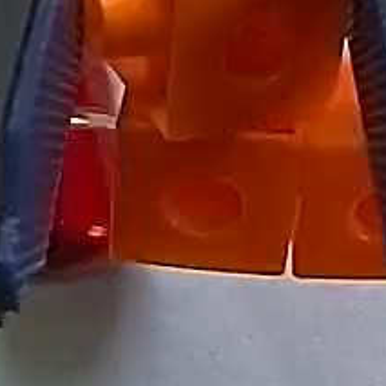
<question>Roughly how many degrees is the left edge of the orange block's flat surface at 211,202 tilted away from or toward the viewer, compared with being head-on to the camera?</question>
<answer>5° away</answer>
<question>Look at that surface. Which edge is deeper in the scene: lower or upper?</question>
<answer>lower</answer>
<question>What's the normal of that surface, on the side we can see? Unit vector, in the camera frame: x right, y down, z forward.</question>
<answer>(-0.09, 0.49, -0.86)</answer>
